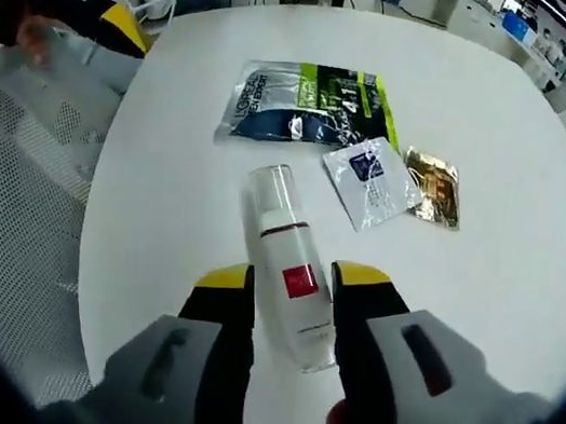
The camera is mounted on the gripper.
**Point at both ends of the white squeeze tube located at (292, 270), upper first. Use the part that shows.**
(268, 166) and (319, 370)

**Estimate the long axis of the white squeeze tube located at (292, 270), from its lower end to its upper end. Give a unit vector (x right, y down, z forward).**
[-0.21, -0.92, 0.33]

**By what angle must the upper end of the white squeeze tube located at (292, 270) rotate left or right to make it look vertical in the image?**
turn it right by 14°

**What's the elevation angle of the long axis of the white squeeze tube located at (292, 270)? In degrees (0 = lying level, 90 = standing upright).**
0°

